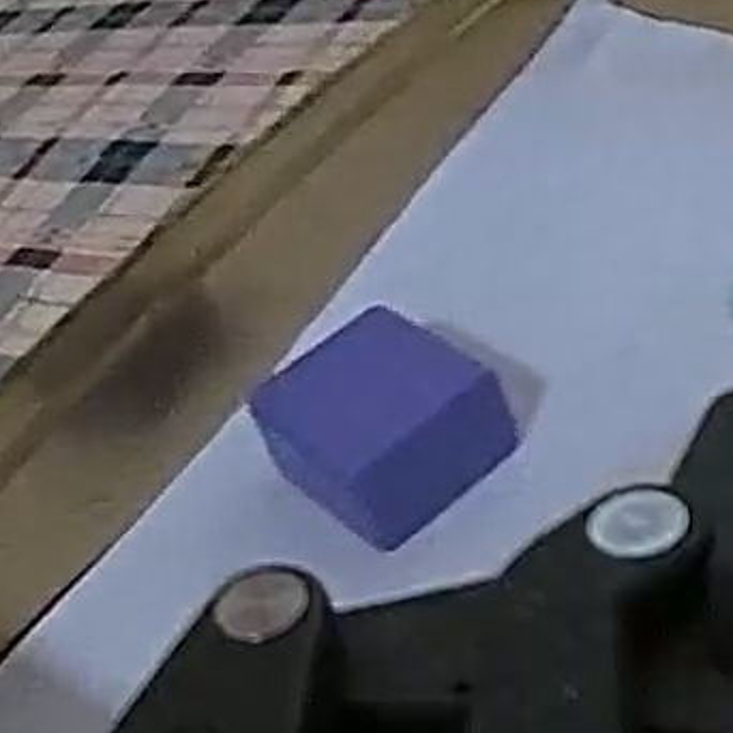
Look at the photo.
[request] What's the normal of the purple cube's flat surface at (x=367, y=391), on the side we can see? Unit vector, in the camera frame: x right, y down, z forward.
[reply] [-0.31, -0.75, -0.59]
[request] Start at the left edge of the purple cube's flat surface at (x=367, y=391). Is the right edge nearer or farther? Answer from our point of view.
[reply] nearer
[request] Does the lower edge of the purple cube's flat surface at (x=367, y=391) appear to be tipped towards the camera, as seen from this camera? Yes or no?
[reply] yes
